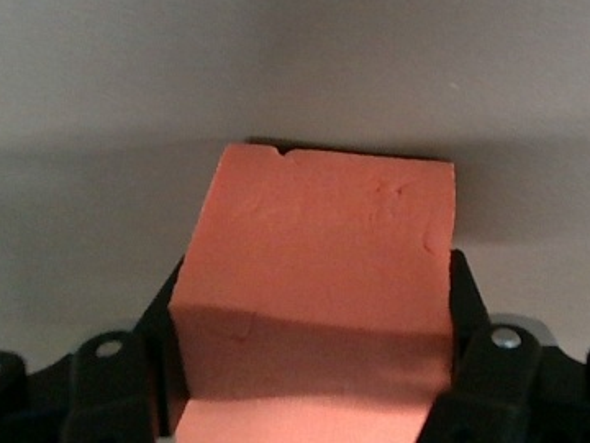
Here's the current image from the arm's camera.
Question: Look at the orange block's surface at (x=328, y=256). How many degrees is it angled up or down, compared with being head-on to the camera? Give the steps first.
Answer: Normal (right, down, forward): (-0.03, -0.62, -0.79)
Result: 35° up

